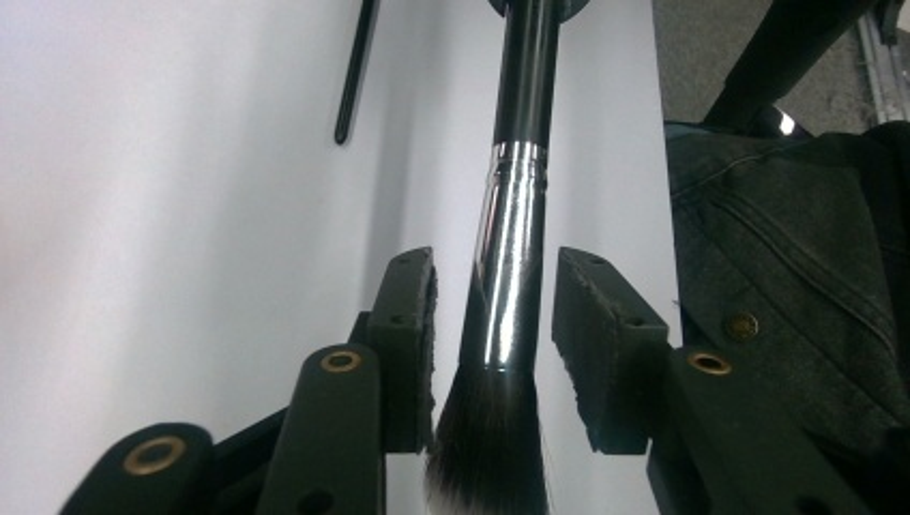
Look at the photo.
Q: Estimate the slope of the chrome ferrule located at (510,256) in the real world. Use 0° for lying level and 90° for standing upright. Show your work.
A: Ends: lower (495,368); upper (525,143)
Axis, upper to lower (right, down, forward): [-0.15, 0.97, -0.19]
Up: [0.06, -0.26, -0.96]
Result: 4°
